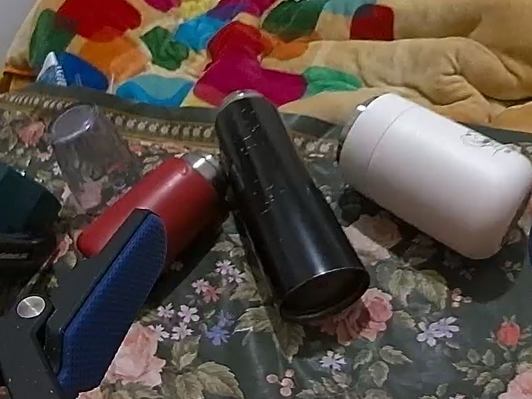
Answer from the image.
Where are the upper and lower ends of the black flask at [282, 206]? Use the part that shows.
[235, 95] and [333, 315]

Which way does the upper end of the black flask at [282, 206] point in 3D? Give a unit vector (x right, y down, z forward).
[-0.29, -0.73, 0.62]

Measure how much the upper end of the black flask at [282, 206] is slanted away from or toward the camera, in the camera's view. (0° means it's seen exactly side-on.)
Away from the camera by 40°.

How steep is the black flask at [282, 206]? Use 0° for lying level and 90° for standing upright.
2°.

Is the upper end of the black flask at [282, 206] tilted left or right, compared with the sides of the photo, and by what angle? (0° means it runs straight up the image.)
Left by 24°.

